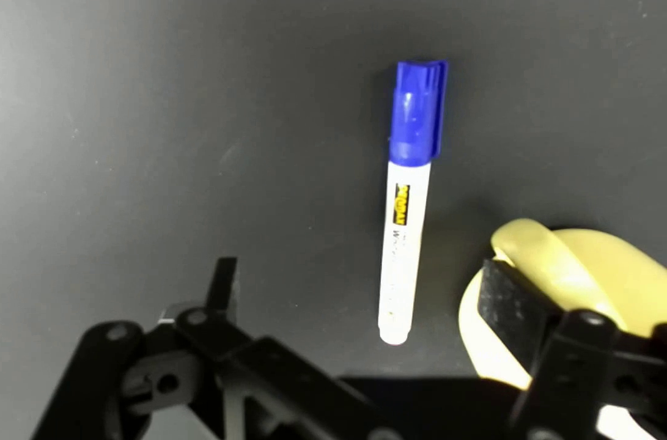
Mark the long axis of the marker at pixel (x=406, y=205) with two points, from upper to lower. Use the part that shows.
(x=424, y=61) and (x=390, y=344)

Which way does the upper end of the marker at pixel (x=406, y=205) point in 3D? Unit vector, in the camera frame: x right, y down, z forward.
(0.02, -0.86, -0.51)

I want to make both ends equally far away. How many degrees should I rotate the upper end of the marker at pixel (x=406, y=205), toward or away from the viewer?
Turn it 31° away from the viewer

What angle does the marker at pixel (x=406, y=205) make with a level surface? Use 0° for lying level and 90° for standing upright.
1°

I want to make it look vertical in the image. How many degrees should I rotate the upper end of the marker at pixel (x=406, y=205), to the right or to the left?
Turn it 7° left

